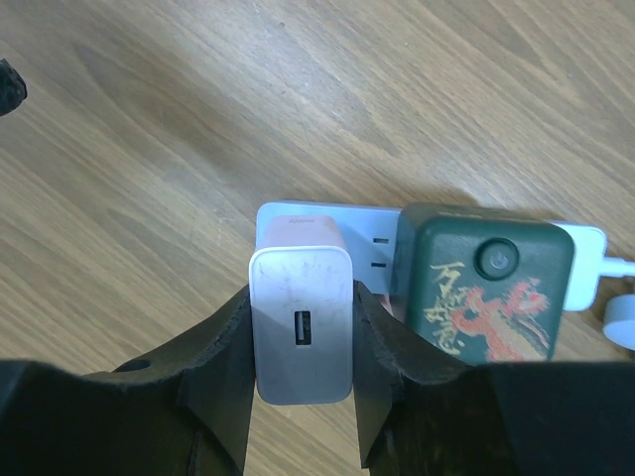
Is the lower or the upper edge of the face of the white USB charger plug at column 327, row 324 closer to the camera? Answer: The upper edge.
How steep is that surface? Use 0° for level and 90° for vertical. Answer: 8 degrees.
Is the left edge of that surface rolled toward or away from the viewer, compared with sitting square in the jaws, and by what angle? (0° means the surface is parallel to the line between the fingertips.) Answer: Toward the viewer by 3 degrees.
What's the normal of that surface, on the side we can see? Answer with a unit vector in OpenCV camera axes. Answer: [0.04, 0.16, -0.99]
